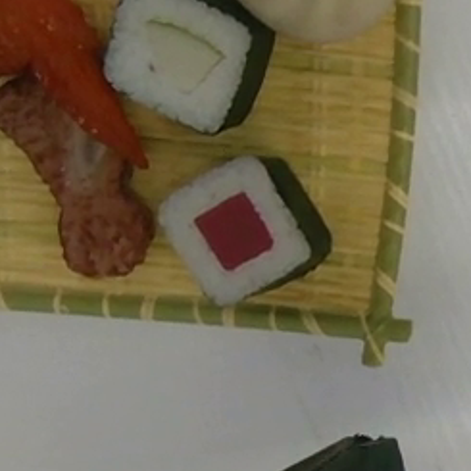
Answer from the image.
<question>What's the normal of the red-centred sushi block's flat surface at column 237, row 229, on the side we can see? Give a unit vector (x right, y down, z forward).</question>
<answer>(-0.35, 0.07, -0.93)</answer>
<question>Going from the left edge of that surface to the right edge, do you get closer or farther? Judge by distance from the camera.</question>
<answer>closer</answer>
